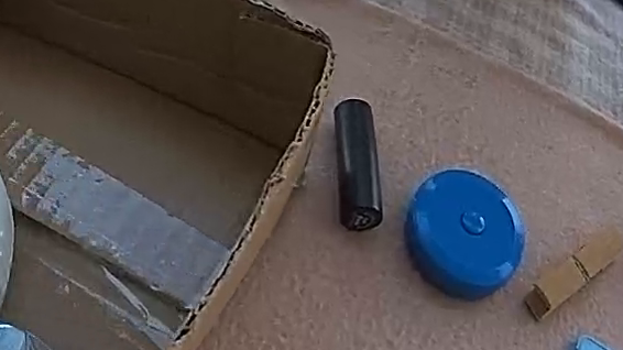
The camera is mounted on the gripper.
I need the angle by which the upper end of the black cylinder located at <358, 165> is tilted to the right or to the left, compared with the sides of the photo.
5° to the left
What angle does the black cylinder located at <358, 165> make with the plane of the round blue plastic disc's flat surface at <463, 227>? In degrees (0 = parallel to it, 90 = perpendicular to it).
0°
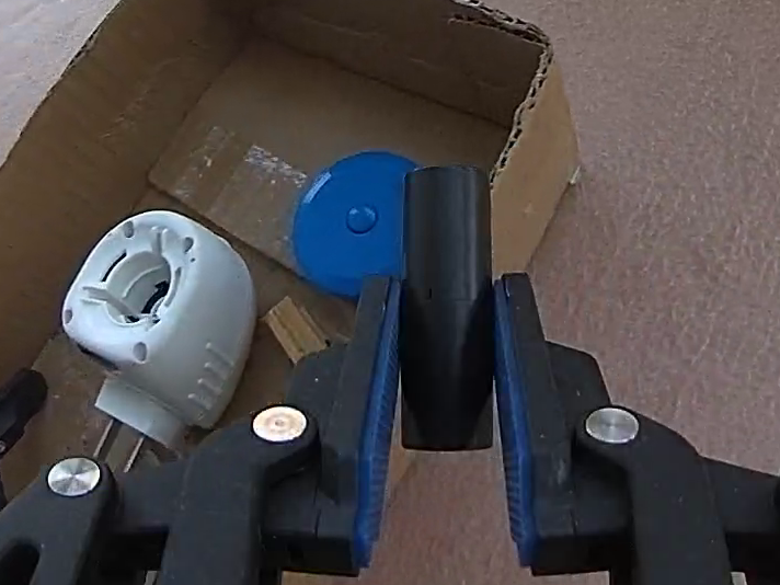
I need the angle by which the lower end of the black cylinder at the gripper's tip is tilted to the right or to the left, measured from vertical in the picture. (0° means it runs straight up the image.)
0°
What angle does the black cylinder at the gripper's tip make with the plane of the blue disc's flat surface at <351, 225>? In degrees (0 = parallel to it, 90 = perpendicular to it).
14°
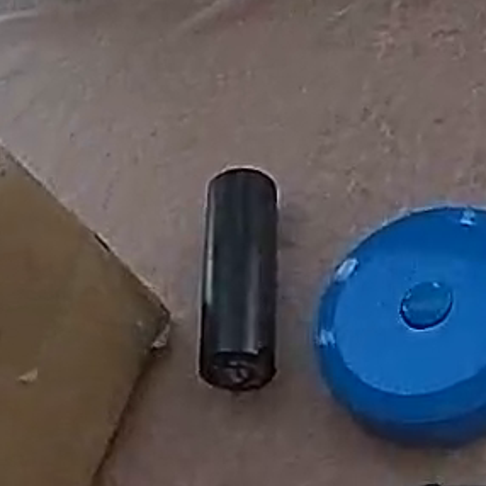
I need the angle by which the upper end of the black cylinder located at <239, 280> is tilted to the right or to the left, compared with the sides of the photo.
3° to the right
